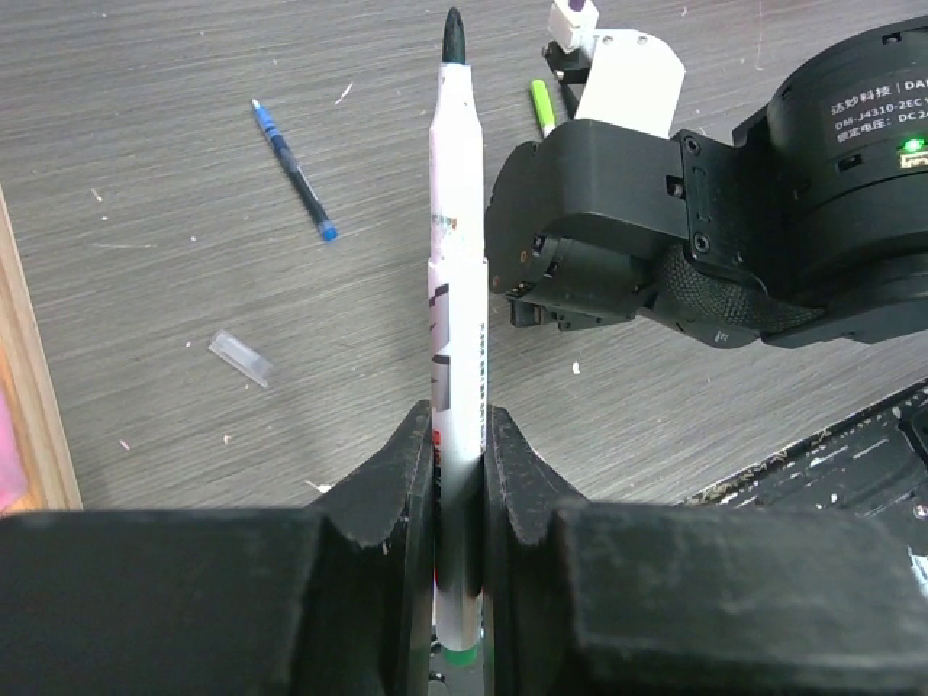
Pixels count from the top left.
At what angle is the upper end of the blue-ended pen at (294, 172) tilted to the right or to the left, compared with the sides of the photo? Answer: To the left by 29°
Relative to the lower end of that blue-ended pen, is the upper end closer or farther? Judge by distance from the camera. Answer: Farther
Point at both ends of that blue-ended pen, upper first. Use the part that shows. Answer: (253, 99) and (332, 240)
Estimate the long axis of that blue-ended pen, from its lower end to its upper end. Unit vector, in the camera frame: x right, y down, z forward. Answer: (-0.50, -0.85, 0.15)
